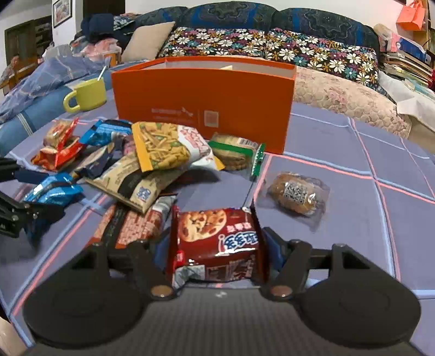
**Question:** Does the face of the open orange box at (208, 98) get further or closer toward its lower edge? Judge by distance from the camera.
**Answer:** Further.

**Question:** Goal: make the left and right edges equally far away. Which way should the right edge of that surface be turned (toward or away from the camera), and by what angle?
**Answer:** Turn it away from the camera by 24 degrees.

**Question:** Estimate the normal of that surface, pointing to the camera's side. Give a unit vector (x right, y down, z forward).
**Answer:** [-0.36, 0.60, -0.72]

